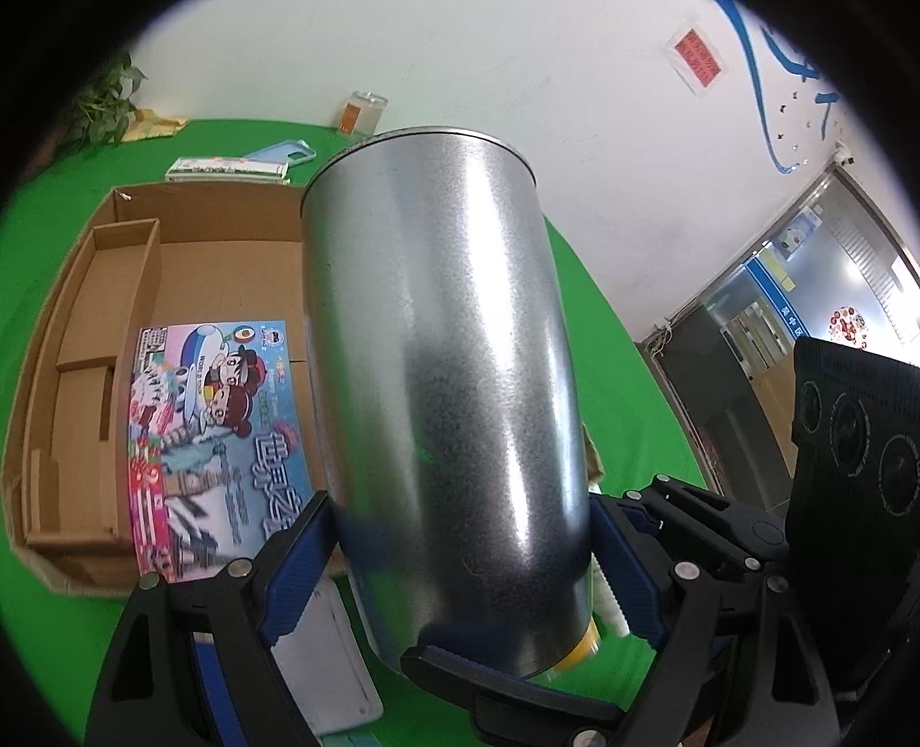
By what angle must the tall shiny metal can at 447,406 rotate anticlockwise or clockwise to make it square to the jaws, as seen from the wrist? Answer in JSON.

{"turn": "clockwise", "degrees": 8}

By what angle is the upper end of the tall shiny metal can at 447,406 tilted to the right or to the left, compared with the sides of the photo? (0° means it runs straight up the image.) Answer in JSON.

{"direction": "left", "degrees": 8}

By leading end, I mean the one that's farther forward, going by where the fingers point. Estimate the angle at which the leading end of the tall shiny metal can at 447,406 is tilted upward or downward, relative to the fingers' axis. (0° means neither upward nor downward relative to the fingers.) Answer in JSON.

{"direction": "up", "degrees": 73}

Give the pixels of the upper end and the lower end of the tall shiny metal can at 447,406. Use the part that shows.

413,128 and 489,682

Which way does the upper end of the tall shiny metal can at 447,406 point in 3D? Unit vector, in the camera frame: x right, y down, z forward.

x=-0.13, y=-0.99, z=0.09

